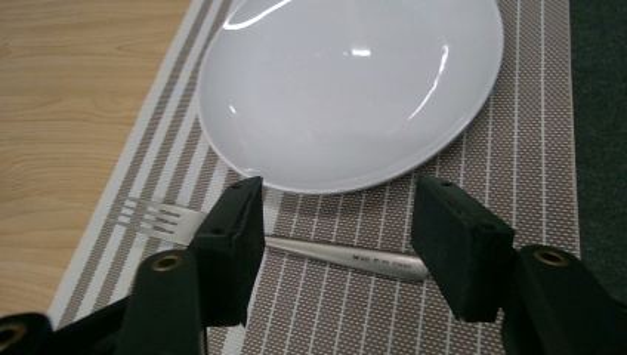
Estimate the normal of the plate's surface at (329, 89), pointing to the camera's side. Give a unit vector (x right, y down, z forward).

[-0.26, -0.37, -0.89]

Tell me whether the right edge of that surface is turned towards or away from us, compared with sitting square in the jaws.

Towards us

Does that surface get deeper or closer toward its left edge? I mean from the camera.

Deeper

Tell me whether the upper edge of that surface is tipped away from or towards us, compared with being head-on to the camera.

Away from us

